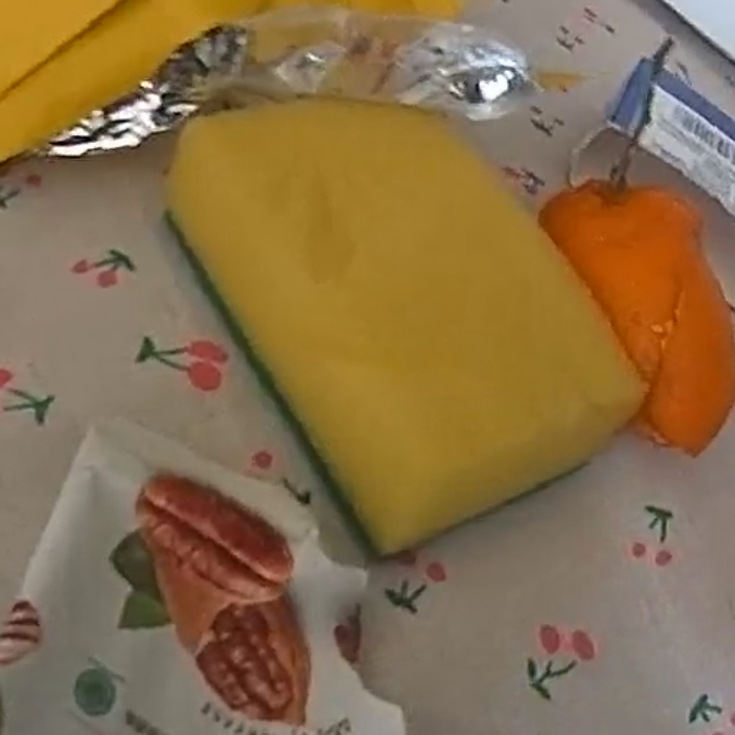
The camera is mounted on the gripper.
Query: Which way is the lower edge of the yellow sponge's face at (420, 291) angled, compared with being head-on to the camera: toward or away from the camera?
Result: toward the camera
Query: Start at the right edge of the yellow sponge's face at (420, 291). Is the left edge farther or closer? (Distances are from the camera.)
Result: closer
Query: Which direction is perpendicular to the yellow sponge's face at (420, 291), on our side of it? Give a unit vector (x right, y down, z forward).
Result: (0.32, -0.53, -0.78)
